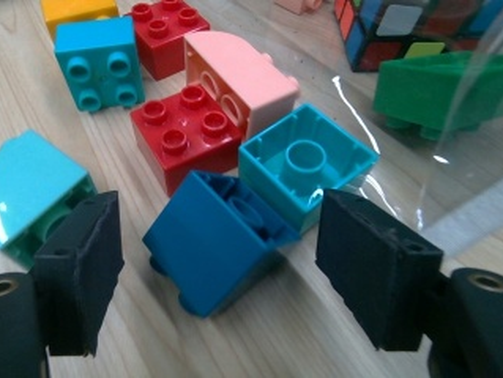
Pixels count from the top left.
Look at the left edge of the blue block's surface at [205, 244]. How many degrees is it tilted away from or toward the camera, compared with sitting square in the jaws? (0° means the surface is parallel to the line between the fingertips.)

away from the camera by 35 degrees

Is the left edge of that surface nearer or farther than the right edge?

farther

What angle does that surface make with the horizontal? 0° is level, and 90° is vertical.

42 degrees

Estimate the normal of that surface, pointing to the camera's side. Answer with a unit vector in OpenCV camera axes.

(-0.42, -0.06, -0.91)

